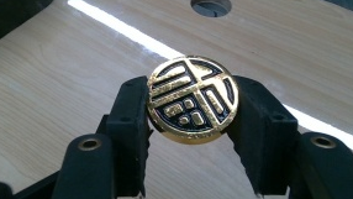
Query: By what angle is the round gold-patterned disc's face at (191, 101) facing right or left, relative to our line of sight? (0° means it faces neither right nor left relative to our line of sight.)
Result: 2° left.
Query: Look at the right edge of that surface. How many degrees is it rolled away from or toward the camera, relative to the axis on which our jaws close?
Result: 7° toward the camera.
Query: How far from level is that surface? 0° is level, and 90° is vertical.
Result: 10°.
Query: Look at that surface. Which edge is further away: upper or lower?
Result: The upper edge.
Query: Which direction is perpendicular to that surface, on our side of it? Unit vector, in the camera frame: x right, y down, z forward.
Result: [-0.08, -0.43, -0.90]
